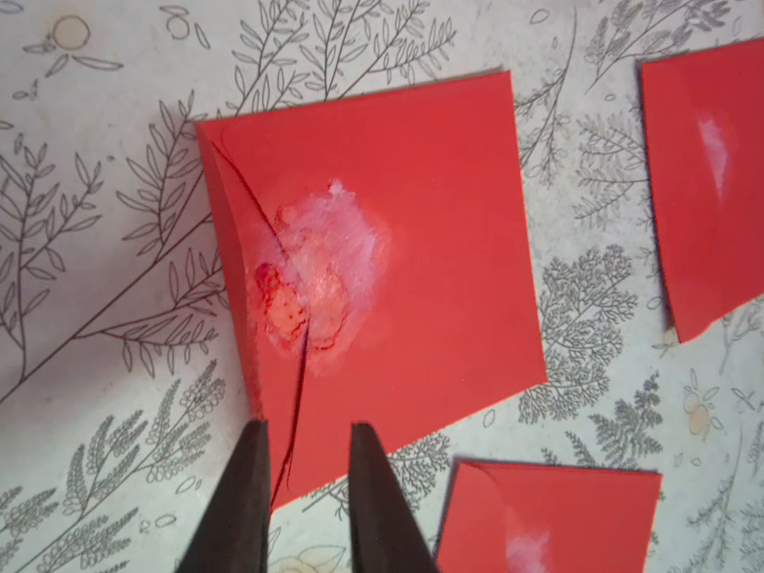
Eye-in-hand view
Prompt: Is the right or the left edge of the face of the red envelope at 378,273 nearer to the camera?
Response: the left edge

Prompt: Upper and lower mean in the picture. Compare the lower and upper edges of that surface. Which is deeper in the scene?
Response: the lower edge

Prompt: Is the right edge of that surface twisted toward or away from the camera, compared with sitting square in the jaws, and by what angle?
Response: 21 deg away from the camera

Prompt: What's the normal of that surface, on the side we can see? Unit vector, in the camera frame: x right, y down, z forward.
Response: x=0.48, y=0.24, z=-0.85

